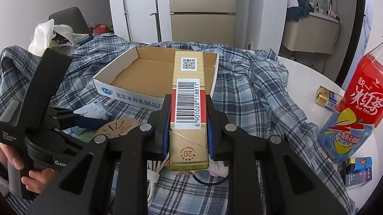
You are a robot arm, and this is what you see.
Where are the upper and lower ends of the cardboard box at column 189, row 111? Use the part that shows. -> column 189, row 50 and column 188, row 171
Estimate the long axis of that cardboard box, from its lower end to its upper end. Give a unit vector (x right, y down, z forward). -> [-0.01, -0.94, 0.33]
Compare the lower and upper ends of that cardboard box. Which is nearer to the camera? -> lower
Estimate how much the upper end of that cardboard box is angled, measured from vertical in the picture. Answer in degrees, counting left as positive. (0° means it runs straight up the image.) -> 0
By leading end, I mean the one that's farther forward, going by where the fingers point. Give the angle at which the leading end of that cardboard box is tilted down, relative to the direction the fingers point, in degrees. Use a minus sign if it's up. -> -38
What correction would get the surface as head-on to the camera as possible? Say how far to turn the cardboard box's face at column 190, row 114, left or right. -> turn it 1 degree left
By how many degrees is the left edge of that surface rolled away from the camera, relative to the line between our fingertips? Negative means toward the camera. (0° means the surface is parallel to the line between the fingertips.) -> 0
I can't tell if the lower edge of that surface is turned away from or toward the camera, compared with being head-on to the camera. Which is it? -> toward
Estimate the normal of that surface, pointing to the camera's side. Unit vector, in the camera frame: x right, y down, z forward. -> [0.03, -0.33, -0.94]
